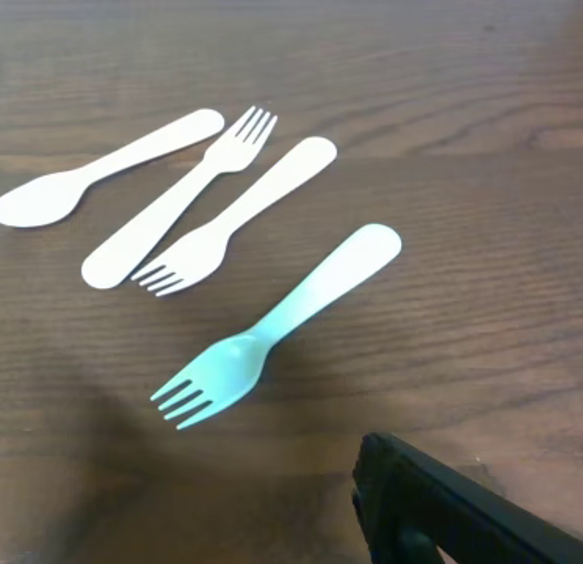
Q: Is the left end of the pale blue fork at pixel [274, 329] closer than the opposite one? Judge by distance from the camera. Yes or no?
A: yes
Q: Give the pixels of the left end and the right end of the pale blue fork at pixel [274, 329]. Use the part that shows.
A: [167, 420] and [391, 229]
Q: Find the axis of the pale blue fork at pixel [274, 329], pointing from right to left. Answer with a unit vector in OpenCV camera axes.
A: (-0.62, 0.53, -0.58)
